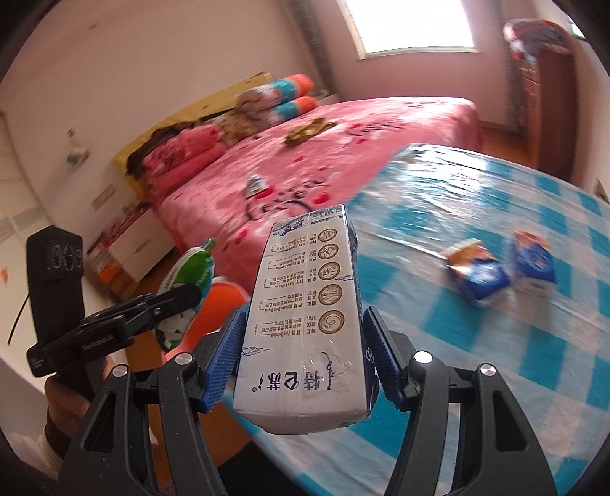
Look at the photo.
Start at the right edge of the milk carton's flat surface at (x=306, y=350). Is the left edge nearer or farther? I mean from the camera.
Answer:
farther
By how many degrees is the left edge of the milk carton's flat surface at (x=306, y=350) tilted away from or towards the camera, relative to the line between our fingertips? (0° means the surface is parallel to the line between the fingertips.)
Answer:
18 deg away
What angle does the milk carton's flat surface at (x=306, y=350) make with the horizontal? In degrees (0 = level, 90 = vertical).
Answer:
2 deg
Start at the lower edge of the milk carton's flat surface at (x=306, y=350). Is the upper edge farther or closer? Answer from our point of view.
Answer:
farther
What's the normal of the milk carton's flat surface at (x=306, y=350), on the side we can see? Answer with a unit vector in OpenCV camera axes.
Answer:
x=-0.32, y=-0.67, z=-0.67
